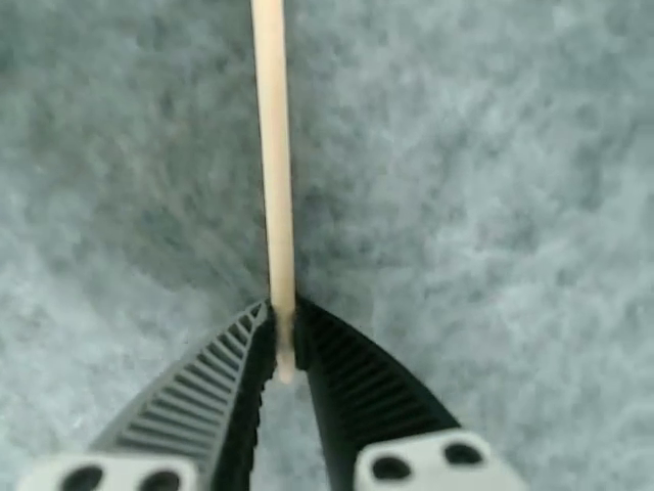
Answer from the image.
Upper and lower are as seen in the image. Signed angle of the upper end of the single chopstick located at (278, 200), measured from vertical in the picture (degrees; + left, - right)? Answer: 3
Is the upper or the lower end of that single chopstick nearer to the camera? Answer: The upper end
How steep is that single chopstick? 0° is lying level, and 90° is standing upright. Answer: 0 deg
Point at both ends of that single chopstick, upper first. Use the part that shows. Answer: (267, 0) and (289, 383)
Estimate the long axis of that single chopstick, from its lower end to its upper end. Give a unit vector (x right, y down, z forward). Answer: [-0.01, -0.91, -0.41]
